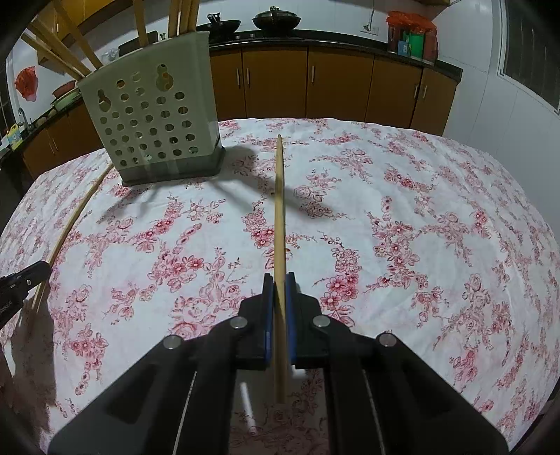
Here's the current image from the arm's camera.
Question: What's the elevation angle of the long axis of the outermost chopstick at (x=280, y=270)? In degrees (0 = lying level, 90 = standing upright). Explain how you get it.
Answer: Ends: upper (x=279, y=134); lower (x=280, y=403)
Axis, lower to upper (right, down, forward): (0.00, -0.75, 0.66)
Up: (0.00, -0.65, -0.76)
Result: 1°

